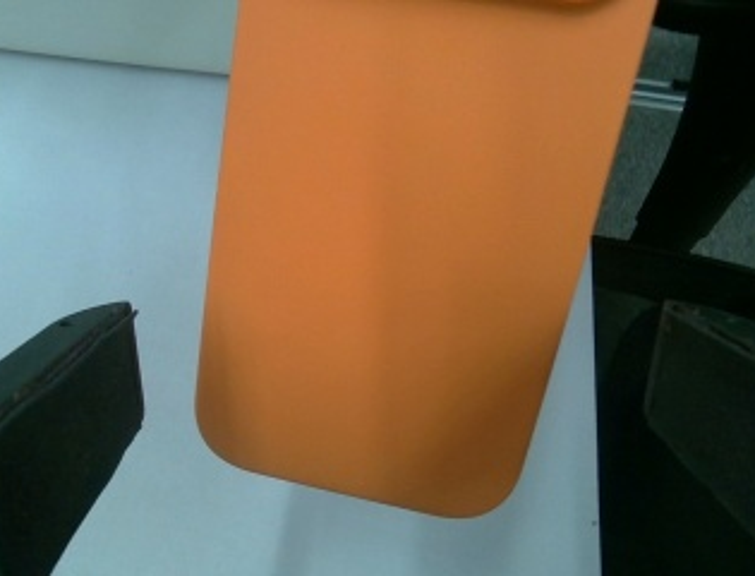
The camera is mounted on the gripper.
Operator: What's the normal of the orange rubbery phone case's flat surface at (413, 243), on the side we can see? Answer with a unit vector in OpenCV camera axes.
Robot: [-0.05, 0.21, -0.98]
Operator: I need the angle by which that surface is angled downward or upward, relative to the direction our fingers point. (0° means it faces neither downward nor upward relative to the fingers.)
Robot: 5° up.
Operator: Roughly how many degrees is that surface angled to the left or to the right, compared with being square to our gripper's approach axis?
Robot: 7° left.
